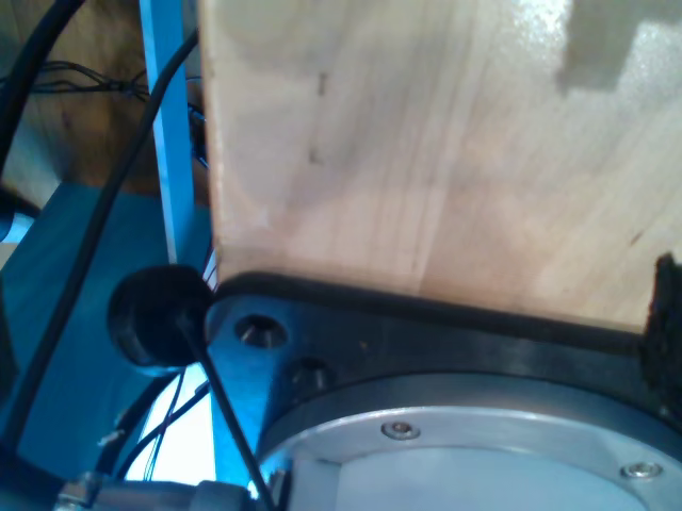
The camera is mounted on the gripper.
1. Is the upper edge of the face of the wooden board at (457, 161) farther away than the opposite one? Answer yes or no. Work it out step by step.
Normal (right, down, forward): x=-0.11, y=0.70, z=-0.71
Result: no
